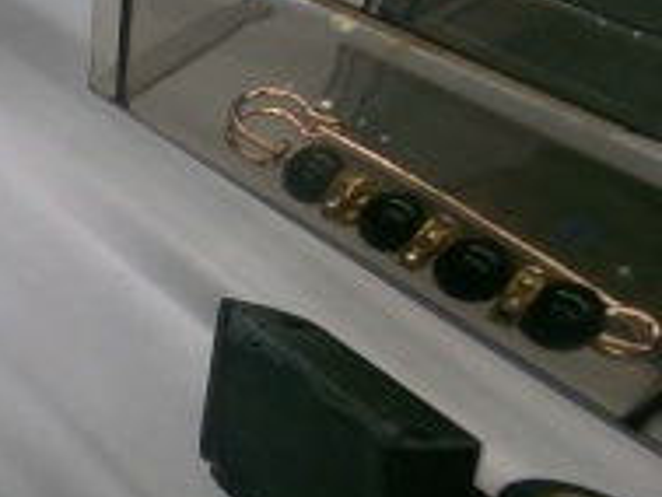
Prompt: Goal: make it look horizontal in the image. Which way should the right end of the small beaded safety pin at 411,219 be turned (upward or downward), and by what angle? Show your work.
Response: Ends: right 637,362; left 232,104
Result: turn it up by 33°

